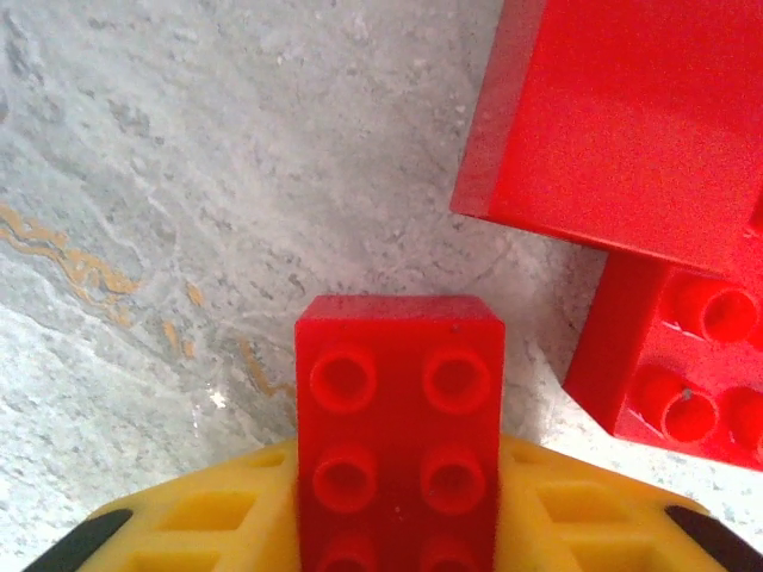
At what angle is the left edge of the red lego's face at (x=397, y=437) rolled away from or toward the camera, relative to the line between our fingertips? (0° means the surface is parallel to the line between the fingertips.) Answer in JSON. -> {"direction": "toward", "degrees": 1}
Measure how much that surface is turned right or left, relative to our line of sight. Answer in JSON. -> {"direction": "right", "degrees": 2}
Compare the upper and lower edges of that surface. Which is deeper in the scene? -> Lower.
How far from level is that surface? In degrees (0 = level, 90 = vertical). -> 2°.
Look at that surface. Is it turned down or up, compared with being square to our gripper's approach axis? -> Up.
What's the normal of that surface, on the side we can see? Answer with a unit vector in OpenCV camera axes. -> x=0.00, y=0.14, z=-0.99
